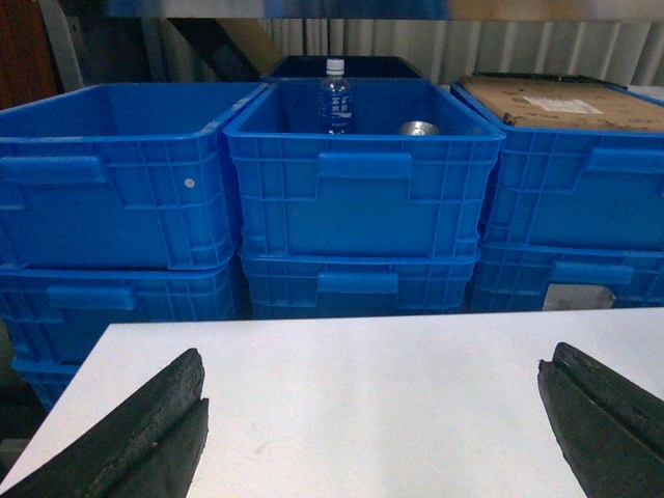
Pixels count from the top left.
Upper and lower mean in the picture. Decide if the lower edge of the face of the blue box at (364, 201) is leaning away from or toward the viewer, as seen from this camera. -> away
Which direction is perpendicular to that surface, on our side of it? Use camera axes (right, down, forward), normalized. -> x=-0.02, y=0.54, z=-0.84
